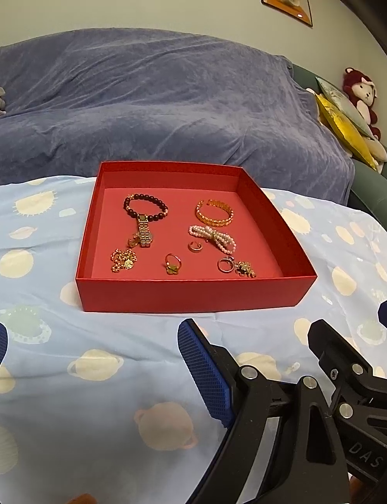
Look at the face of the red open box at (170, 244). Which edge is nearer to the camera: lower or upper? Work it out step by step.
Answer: Normal (right, down, forward): [0.19, -0.71, -0.68]
Result: the lower edge
